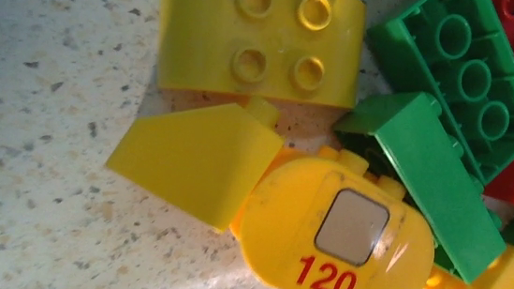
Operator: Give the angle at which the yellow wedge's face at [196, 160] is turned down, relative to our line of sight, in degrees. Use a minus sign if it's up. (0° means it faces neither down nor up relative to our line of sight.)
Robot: 8
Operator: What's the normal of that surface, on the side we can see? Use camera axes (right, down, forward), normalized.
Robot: x=0.19, y=0.09, z=-0.98
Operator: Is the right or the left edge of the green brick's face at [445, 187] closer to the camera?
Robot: The left edge
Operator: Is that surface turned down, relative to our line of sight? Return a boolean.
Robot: True
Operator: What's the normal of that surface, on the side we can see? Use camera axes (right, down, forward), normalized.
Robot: x=0.19, y=0.09, z=-0.98
